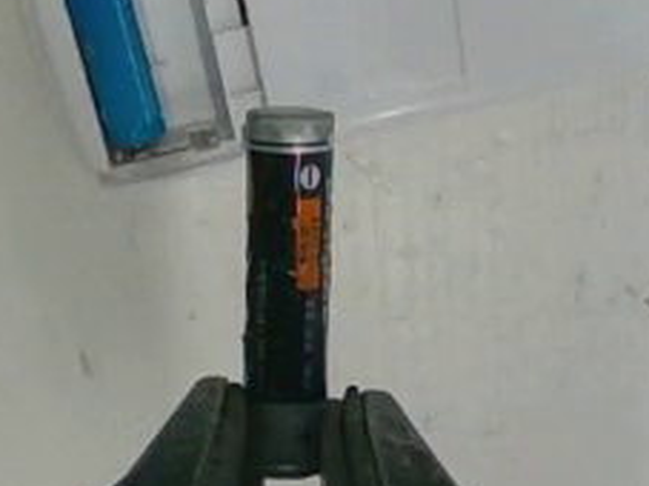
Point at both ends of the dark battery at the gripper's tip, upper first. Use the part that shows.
(291, 107) and (284, 409)
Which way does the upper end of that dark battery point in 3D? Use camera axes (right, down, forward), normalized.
[0.03, -0.96, -0.27]
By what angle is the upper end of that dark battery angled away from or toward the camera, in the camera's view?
Toward by 17 degrees.
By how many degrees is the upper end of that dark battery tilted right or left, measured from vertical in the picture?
Right by 1 degree.
